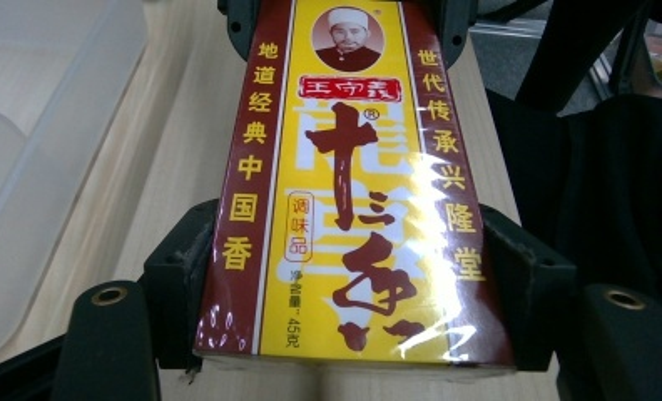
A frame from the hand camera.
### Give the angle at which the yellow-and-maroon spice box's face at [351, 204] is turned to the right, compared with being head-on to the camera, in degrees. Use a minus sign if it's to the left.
9

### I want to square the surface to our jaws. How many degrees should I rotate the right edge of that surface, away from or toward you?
Turn it toward me by 1°.

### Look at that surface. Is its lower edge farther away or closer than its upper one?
Closer.

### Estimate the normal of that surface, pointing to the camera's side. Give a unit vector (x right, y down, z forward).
[0.08, -0.48, -0.87]

